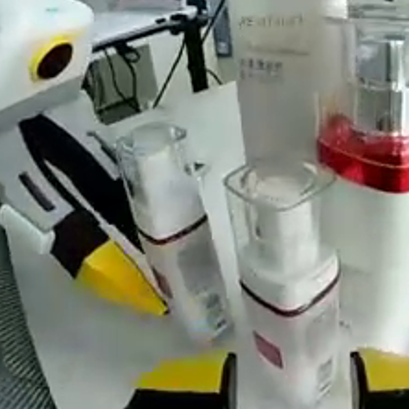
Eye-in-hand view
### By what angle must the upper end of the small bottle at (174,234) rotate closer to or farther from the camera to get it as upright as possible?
turn it closer to the camera by 1°

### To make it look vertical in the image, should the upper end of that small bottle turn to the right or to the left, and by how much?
turn it to the right by 16°

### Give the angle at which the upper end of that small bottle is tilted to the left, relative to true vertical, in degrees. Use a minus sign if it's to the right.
-1

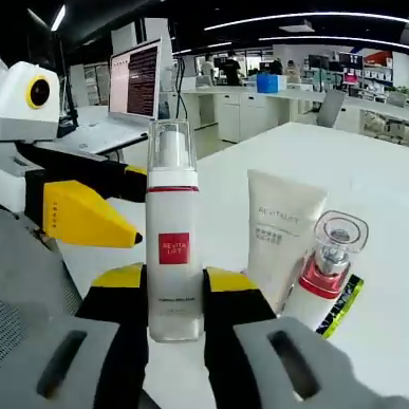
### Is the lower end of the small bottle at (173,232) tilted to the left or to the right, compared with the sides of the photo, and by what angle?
to the right by 2°

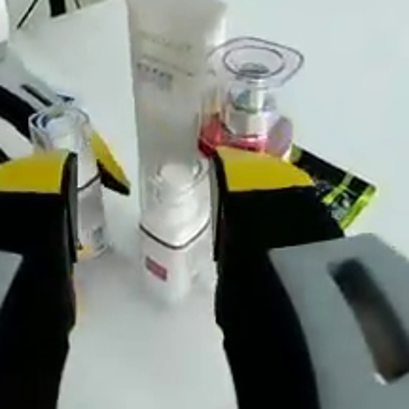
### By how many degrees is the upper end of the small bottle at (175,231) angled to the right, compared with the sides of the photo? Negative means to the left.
5

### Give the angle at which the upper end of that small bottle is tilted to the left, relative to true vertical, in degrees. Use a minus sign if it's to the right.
-3

